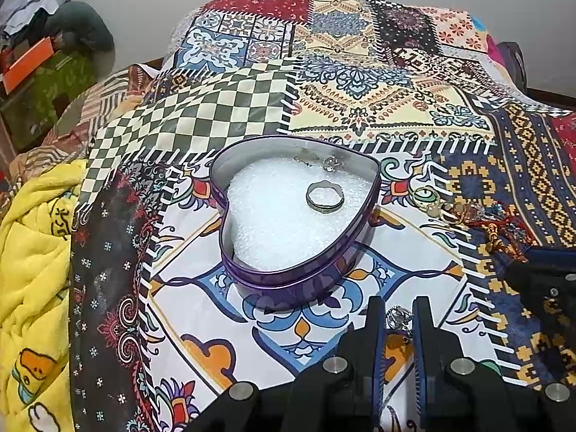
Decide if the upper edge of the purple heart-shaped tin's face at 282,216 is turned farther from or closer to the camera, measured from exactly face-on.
farther from the camera
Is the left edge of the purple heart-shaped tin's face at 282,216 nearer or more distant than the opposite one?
more distant
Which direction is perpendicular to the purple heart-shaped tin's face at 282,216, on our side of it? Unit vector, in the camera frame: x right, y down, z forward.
x=-0.18, y=-0.65, z=-0.74
